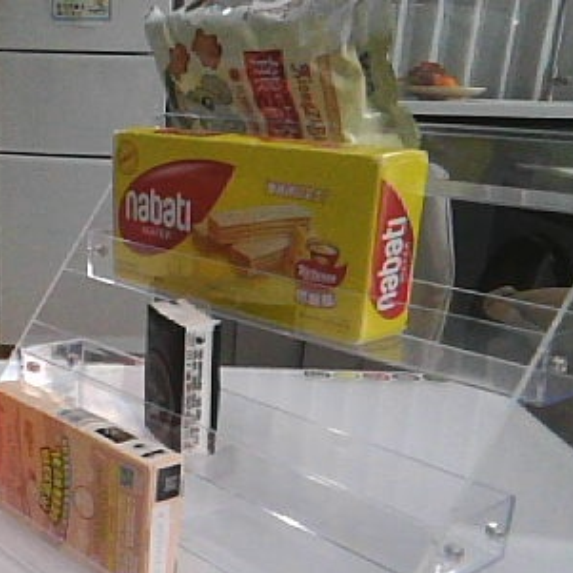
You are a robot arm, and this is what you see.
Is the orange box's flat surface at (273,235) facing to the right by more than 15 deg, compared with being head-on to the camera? no
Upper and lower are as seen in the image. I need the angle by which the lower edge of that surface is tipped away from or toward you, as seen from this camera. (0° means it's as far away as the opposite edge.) 11 deg away from me
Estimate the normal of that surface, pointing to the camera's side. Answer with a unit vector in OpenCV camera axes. x=-0.58, y=0.19, z=-0.79
